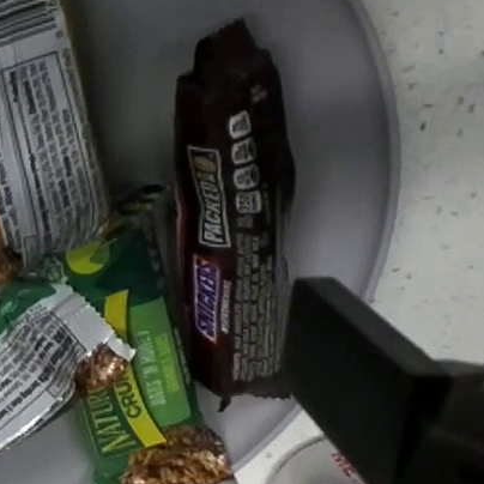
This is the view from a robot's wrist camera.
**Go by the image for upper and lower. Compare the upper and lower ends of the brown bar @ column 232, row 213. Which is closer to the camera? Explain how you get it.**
Ends: upper column 228, row 20; lower column 235, row 406
Axis, lower to upper (right, down, forward): (-0.01, -0.92, -0.40)
Result: The upper end.

